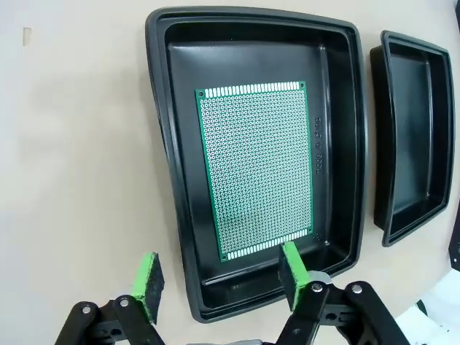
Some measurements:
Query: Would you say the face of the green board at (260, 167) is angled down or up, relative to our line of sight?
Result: down
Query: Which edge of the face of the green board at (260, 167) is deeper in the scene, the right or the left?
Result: the right edge
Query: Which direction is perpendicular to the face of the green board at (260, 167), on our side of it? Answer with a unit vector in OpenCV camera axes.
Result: (0.34, 0.20, -0.92)
